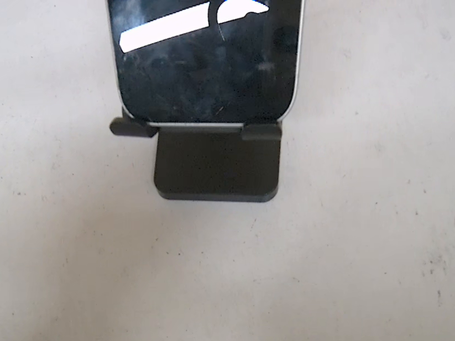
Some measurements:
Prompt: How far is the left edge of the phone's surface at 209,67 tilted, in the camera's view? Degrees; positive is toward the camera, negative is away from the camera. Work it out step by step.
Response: Normal (right, down, forward): (-0.08, 0.14, -0.99)
Result: -7

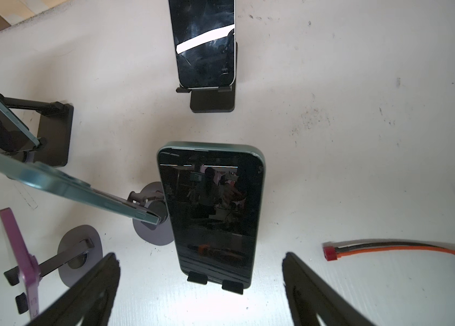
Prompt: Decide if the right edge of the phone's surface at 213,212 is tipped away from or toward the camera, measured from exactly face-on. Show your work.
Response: Normal (right, down, forward): (-0.16, 0.52, -0.84)
Result: Toward the camera

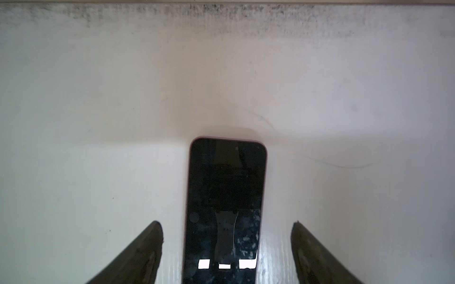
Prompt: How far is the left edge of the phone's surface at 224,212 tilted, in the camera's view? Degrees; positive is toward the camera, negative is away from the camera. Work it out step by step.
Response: Normal (right, down, forward): (0.02, 0.06, -1.00)
Result: 0

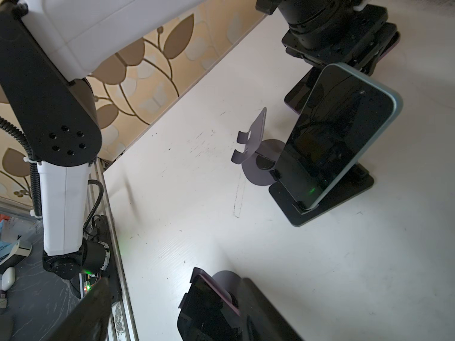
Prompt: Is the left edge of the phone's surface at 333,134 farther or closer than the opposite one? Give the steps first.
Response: Normal (right, down, forward): (-0.87, 0.24, -0.44)
Result: Farther

